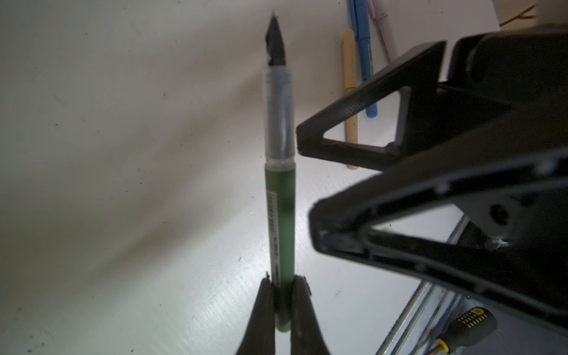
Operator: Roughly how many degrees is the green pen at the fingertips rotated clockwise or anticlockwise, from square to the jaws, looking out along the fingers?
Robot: 1° anticlockwise
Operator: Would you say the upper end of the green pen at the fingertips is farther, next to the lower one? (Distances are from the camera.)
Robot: no
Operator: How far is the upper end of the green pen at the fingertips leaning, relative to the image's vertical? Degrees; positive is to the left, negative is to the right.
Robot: 1
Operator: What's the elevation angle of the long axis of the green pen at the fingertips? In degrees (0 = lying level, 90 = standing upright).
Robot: 19°
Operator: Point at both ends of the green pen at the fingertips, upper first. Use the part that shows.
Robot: (278, 13) and (283, 331)
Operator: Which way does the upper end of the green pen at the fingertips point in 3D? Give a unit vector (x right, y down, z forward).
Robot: (-0.01, -0.95, -0.33)
